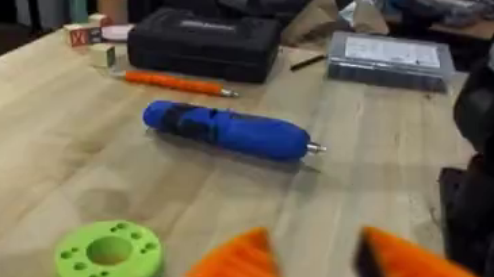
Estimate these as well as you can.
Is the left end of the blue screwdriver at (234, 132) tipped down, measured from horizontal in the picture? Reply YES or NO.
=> NO
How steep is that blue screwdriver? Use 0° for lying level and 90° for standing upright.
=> 1 degree
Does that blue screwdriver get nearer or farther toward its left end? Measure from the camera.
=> farther
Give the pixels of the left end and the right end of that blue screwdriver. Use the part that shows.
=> (144, 111) and (325, 152)
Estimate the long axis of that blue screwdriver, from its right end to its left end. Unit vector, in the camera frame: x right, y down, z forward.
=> (-0.93, -0.22, 0.29)
